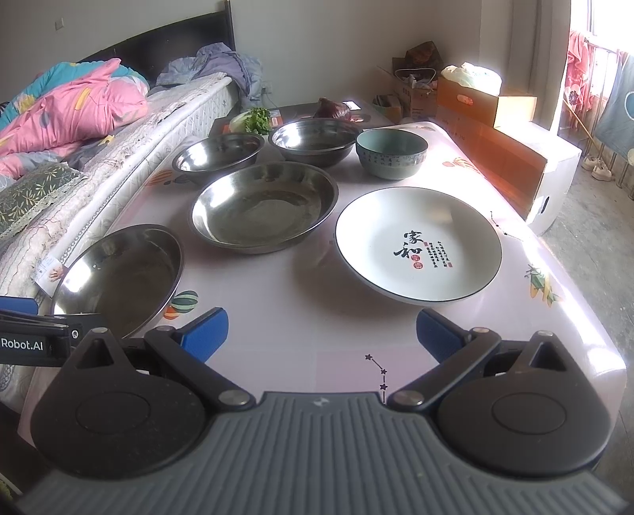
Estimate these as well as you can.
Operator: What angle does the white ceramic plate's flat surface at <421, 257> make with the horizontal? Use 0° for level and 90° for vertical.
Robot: 1°.
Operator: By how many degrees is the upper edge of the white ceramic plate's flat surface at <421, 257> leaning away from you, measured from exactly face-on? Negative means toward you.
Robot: 44
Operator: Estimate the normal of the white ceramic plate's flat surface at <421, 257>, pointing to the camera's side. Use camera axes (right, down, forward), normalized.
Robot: x=-0.07, y=-0.68, z=-0.73
